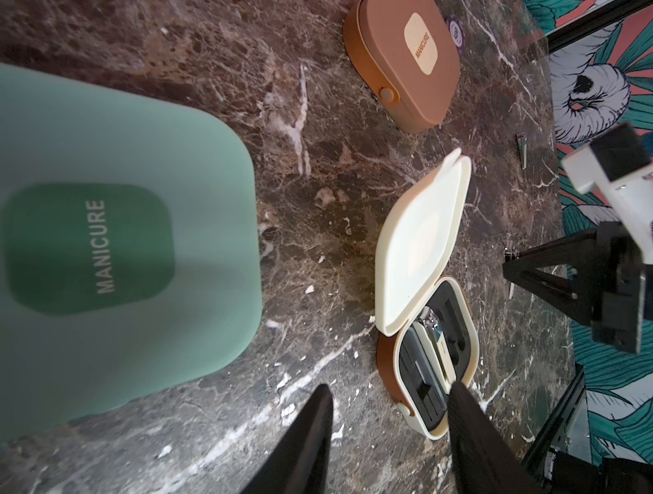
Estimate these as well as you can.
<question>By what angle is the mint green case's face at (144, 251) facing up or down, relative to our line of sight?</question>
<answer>2 degrees up</answer>
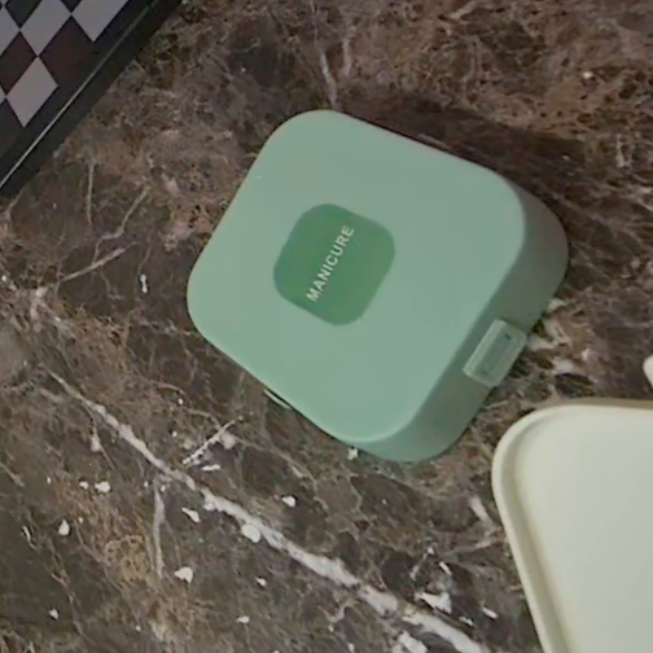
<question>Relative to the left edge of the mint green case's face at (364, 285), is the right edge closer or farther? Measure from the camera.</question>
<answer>closer</answer>
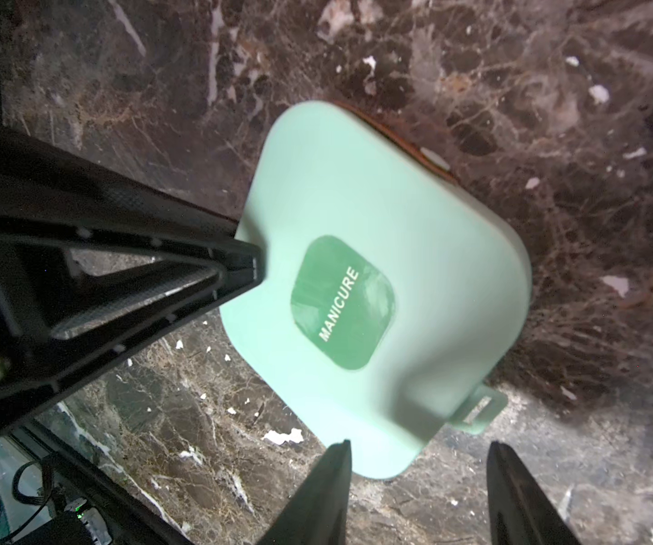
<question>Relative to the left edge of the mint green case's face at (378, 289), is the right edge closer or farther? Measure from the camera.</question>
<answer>closer</answer>
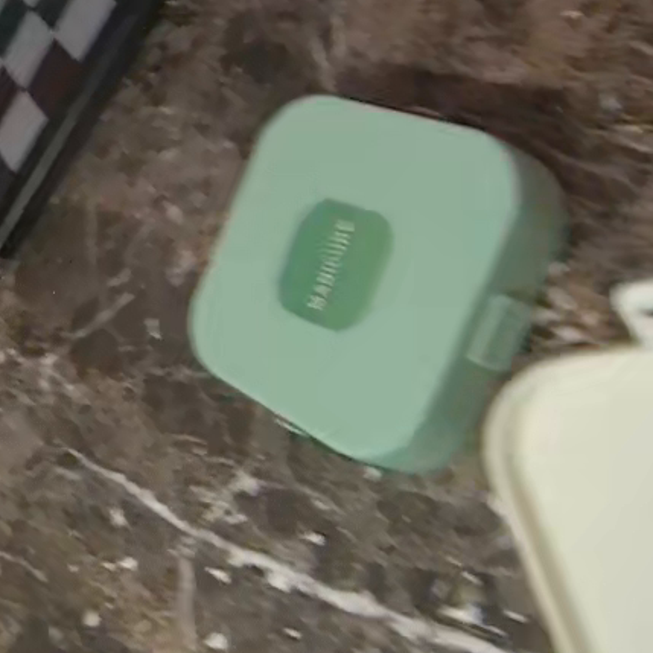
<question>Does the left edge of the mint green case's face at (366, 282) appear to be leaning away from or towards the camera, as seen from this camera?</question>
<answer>away</answer>
